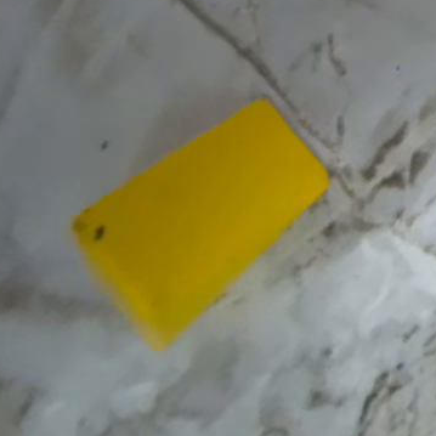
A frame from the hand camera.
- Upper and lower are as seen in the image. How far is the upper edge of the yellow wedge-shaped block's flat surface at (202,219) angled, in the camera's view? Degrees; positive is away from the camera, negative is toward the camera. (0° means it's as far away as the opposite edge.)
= 14
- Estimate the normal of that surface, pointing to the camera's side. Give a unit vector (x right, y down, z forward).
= [-0.05, -0.24, -0.97]
